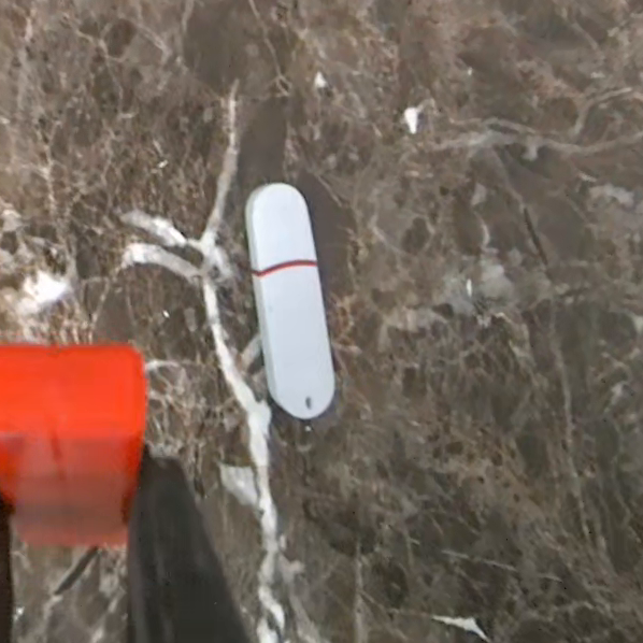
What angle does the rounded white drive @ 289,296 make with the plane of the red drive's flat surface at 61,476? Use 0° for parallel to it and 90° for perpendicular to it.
50°.

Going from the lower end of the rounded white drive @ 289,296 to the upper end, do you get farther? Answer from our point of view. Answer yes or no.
No.

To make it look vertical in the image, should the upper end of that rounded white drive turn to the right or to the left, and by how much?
Turn it 7° right.

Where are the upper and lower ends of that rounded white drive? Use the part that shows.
275,183 and 304,418

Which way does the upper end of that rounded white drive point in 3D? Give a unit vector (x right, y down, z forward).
x=-0.09, y=-0.97, z=-0.21

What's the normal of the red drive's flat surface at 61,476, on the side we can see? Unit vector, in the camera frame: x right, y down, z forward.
x=0.17, y=0.87, z=-0.46

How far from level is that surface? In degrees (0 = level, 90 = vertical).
52°.

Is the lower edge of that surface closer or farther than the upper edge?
Farther.

